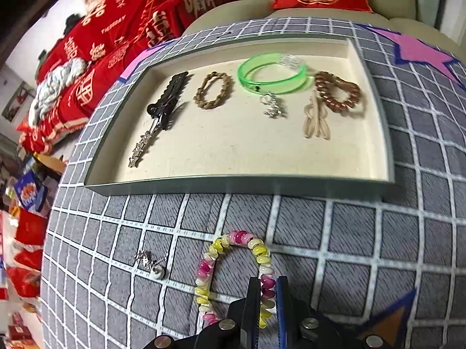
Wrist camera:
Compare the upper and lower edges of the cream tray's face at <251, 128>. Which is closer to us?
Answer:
lower
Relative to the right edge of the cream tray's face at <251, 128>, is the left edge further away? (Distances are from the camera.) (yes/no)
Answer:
yes
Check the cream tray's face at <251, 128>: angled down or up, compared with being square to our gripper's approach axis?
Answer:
up
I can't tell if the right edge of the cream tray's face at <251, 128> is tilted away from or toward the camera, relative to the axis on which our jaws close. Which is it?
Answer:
toward
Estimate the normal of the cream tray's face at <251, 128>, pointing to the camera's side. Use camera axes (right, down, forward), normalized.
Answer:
[-0.31, -0.46, -0.83]
